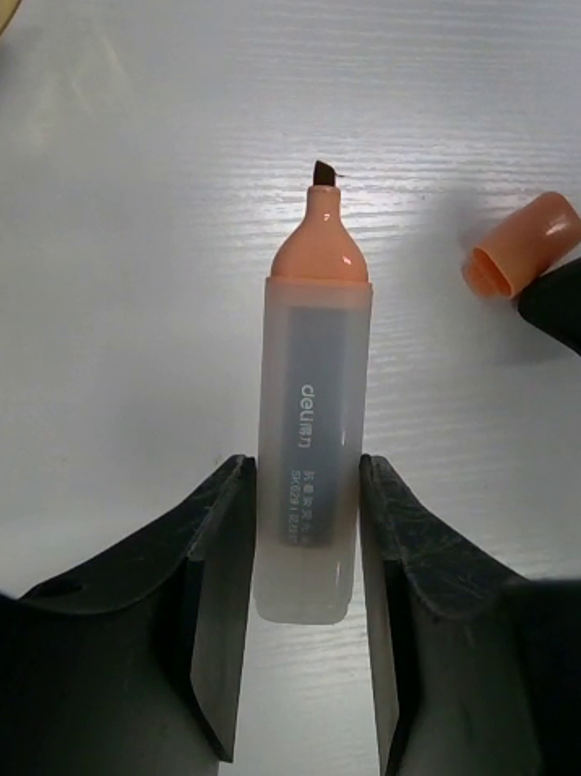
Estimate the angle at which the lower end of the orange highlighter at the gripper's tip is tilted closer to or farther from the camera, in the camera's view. farther by 4°
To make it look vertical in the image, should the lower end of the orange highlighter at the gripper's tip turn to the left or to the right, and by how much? turn it right by 2°
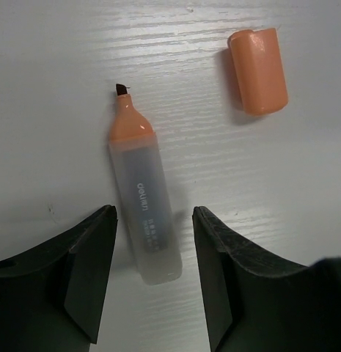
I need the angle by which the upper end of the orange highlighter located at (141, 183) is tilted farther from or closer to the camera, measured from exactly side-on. closer by 12°
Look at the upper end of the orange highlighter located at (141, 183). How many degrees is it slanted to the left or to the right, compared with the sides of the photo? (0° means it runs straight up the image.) left by 12°
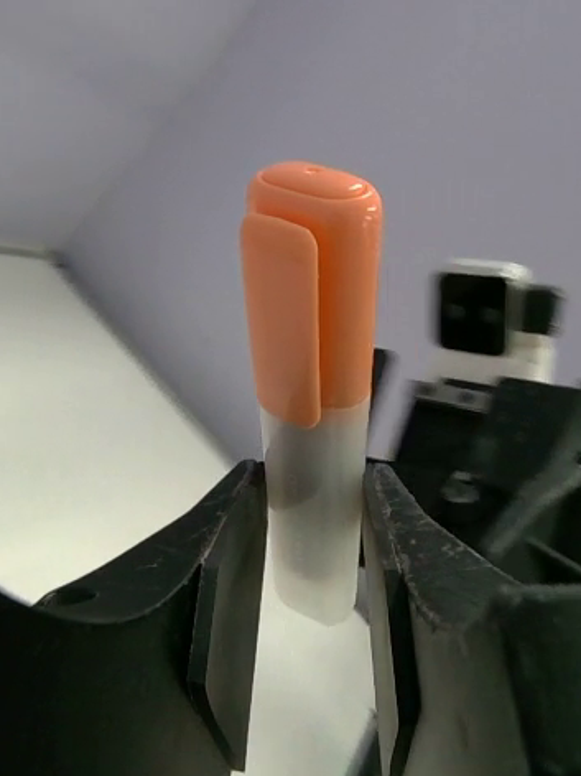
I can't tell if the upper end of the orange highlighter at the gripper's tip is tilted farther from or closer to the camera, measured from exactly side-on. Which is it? closer
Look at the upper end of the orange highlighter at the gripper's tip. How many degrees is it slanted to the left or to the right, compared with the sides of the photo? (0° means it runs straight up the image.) 0°
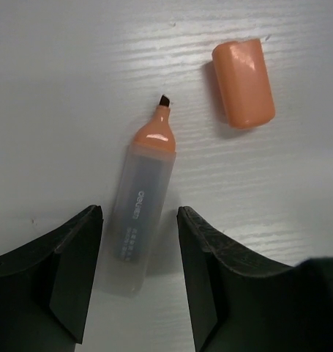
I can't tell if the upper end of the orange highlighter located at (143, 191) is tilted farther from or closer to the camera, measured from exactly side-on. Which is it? closer
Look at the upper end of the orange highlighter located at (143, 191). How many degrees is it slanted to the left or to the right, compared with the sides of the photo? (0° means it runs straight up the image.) right by 12°
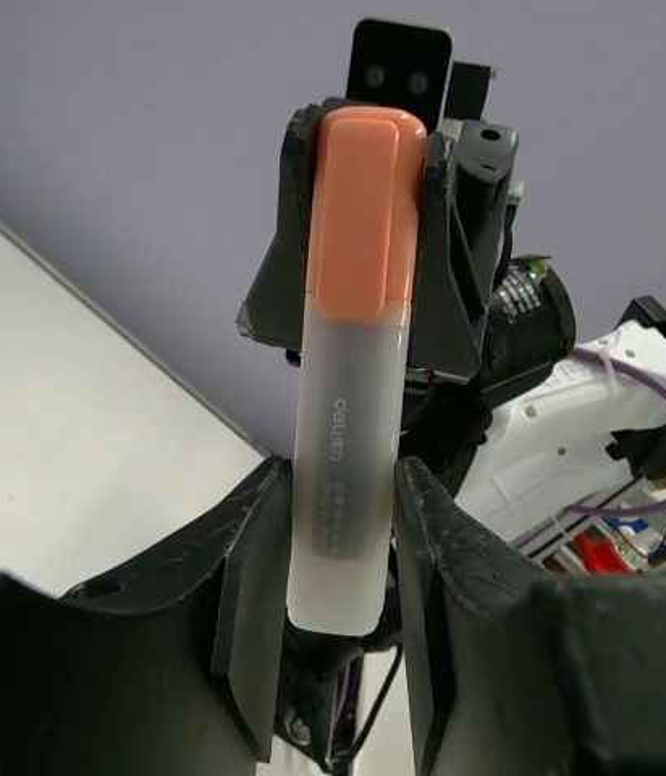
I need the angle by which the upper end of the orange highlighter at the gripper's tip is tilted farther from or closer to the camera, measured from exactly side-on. closer by 11°
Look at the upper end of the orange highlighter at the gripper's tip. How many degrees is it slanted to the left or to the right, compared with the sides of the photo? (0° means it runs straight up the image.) right by 6°
